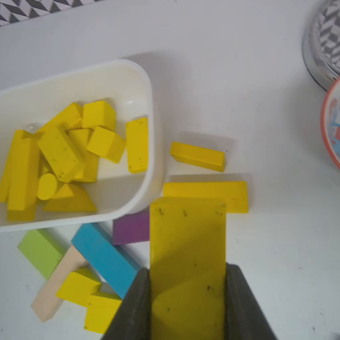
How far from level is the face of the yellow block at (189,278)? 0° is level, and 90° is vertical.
14°
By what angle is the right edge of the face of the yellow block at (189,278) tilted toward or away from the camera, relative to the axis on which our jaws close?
1° toward
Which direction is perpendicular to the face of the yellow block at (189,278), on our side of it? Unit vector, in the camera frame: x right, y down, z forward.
x=-0.03, y=-0.13, z=-0.99
